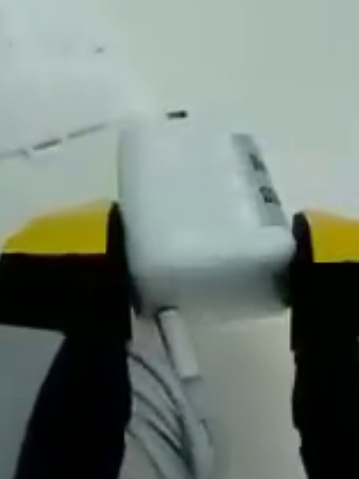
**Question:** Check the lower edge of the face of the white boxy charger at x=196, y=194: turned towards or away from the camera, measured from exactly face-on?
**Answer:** Towards.

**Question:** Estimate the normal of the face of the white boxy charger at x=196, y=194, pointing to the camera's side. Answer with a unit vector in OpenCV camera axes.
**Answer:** (-0.04, -0.60, -0.80)

